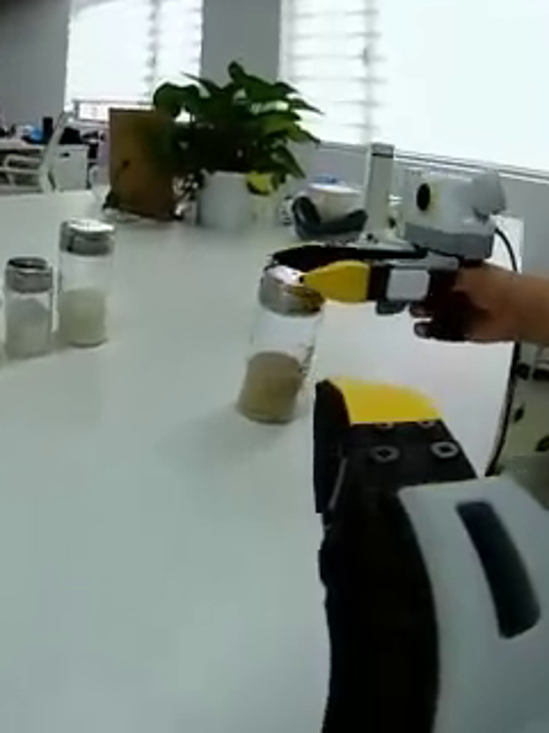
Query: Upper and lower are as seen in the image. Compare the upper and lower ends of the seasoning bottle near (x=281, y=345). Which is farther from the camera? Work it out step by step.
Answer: Ends: lower (x=265, y=421); upper (x=294, y=268)
Axis, upper to lower (right, down, forward): (-0.15, 0.86, 0.48)
Result: Lower
